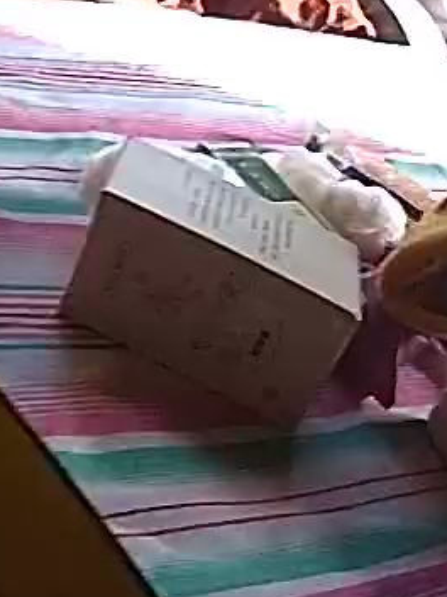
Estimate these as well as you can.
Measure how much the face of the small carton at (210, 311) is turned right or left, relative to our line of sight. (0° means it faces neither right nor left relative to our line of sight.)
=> Left by 7°
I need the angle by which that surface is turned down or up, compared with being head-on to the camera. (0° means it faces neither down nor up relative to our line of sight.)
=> Down by 28°
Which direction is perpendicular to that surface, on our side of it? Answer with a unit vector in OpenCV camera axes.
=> x=-0.10, y=0.46, z=-0.88
